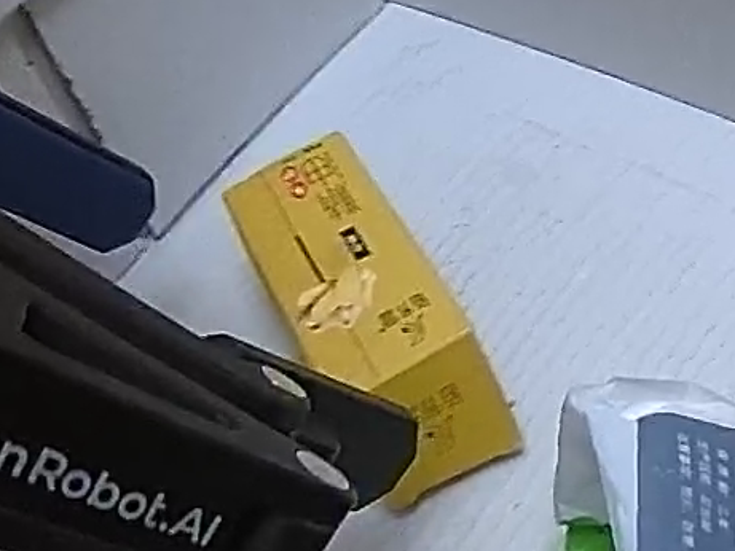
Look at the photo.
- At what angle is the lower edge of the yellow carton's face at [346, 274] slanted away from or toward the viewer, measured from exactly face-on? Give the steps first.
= Normal (right, down, forward): (-0.28, -0.62, -0.74)
Result: 40 deg toward the viewer
